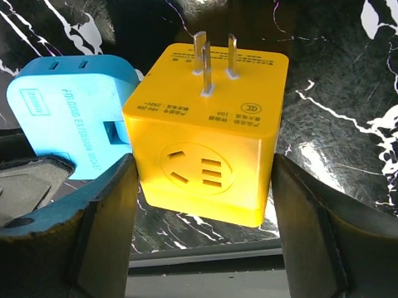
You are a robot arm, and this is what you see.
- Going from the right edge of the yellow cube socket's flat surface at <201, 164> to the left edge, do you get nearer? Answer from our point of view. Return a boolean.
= false
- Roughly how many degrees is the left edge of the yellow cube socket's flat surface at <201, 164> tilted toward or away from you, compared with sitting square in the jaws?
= 14 degrees away from me
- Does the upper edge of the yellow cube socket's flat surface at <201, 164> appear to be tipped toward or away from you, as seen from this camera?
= toward me
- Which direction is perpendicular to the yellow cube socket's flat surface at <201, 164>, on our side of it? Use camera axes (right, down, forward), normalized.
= (-0.27, 0.67, -0.69)
